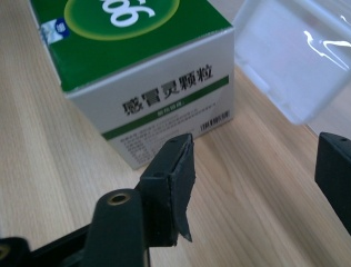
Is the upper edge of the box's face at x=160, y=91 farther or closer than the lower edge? closer
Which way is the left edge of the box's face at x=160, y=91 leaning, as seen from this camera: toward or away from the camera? toward
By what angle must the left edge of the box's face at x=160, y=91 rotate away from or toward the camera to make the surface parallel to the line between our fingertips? turn it 33 deg away from the camera
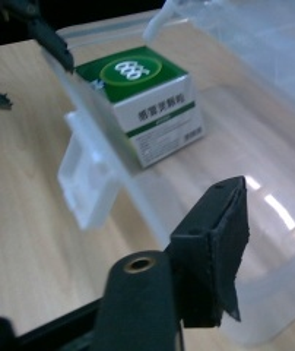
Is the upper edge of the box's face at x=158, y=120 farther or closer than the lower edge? closer
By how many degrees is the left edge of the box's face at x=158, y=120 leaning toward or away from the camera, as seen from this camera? 28 deg toward
